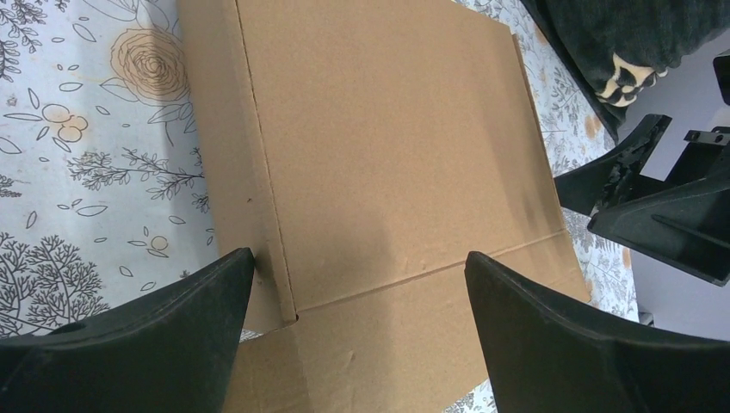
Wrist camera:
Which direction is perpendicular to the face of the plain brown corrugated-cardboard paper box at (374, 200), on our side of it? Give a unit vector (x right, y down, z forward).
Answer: x=0.61, y=-0.20, z=-0.77
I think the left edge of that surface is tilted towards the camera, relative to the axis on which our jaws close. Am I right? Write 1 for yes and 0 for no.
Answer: 1
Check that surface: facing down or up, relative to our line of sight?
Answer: Up
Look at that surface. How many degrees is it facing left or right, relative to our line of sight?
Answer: 40 degrees right
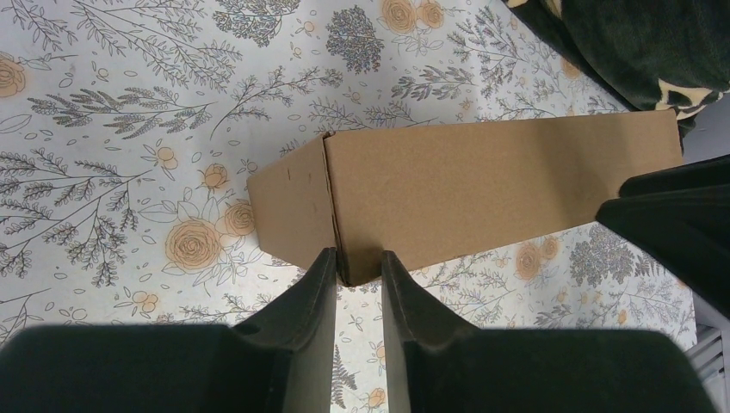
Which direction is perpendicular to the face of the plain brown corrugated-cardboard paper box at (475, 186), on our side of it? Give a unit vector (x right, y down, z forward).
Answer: x=0.42, y=-0.03, z=-0.91
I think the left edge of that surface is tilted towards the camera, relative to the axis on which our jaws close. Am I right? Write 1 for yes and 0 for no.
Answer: 1
